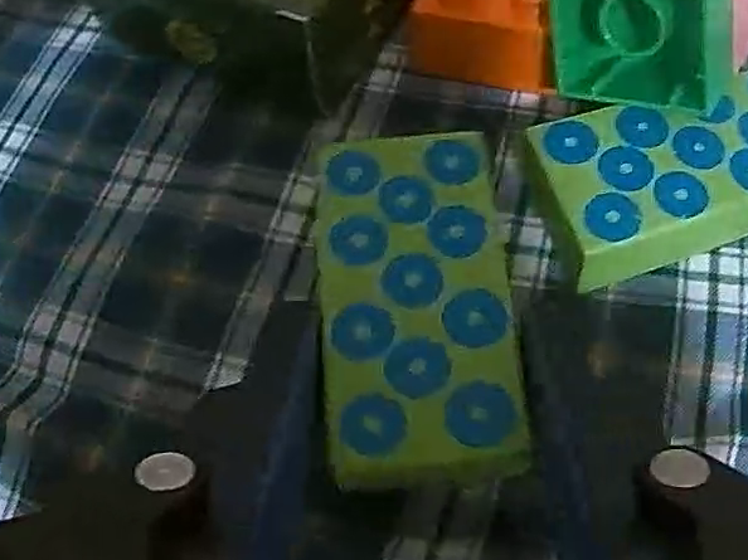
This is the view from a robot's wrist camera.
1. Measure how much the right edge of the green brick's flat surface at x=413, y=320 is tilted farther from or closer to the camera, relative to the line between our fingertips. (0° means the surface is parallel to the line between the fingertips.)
Closer to the camera by 2°
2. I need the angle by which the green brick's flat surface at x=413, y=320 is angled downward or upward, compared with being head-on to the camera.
Upward by 25°
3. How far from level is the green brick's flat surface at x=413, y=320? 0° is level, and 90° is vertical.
1°
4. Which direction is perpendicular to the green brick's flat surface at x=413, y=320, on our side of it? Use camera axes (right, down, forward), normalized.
[-0.09, -0.47, -0.88]
